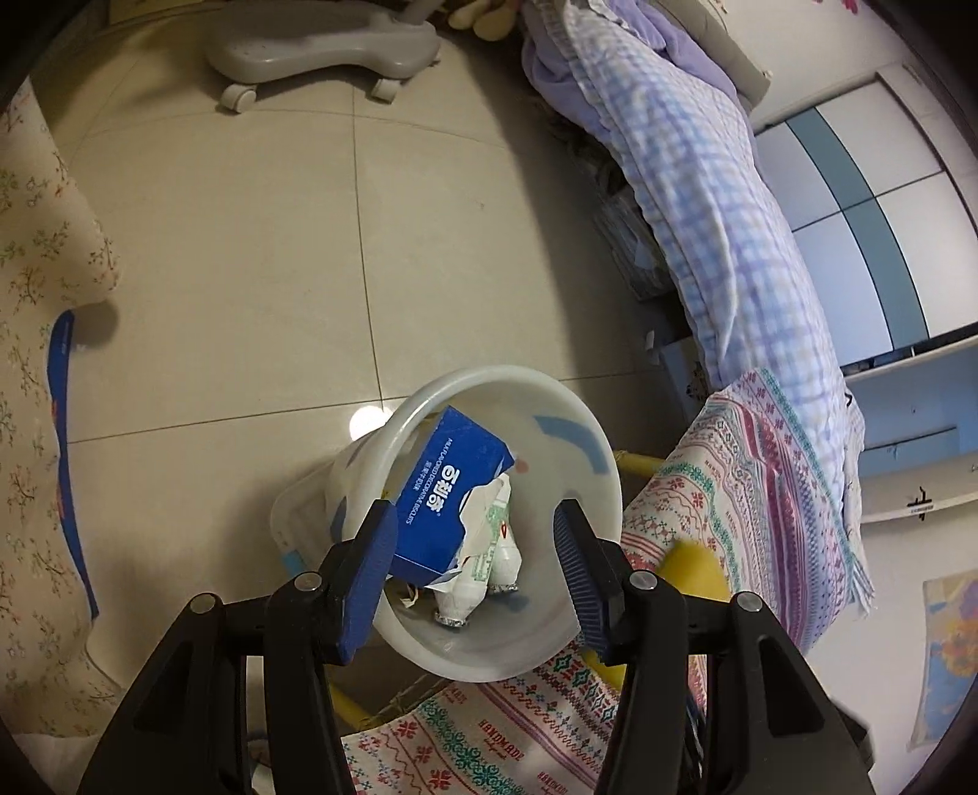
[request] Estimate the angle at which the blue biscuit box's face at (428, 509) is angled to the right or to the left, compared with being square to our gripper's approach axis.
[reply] right by 33°
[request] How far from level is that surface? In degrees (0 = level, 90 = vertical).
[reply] 2°
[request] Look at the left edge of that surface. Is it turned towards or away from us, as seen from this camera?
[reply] towards
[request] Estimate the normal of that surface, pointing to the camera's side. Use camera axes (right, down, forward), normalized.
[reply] [0.54, -0.18, -0.82]
